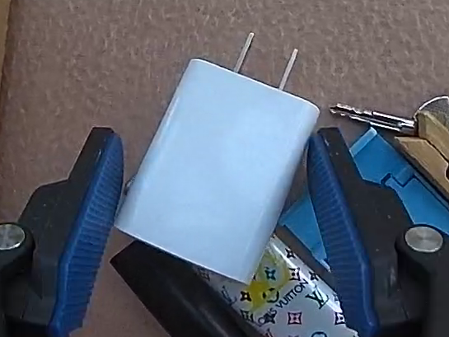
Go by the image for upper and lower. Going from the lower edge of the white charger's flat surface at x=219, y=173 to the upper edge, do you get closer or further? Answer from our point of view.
further
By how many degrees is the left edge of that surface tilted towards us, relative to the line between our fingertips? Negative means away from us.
0
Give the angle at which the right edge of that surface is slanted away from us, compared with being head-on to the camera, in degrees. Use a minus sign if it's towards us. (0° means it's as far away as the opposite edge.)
1
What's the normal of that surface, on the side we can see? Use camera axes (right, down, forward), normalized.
(0.03, -0.15, -0.99)
